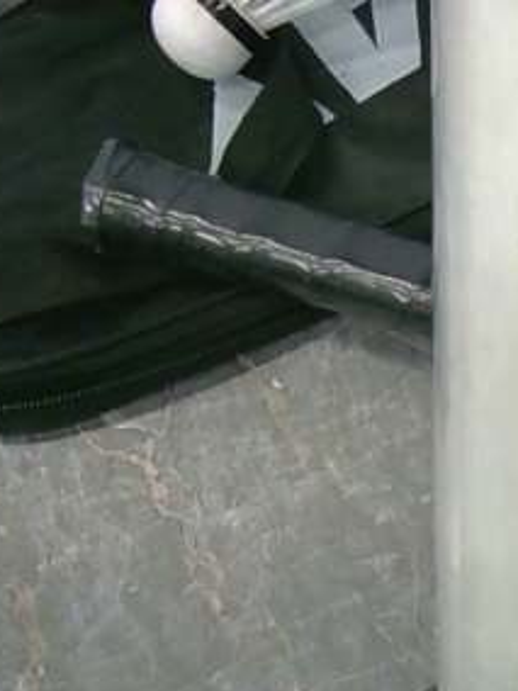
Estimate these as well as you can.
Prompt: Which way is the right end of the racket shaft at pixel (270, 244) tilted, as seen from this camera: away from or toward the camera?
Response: Toward the camera.

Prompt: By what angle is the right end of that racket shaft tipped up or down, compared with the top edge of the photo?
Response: 17° down.

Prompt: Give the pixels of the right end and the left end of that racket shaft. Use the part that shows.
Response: (435, 294) and (82, 186)

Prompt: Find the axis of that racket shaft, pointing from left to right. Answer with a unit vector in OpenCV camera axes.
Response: [0.92, 0.25, -0.31]

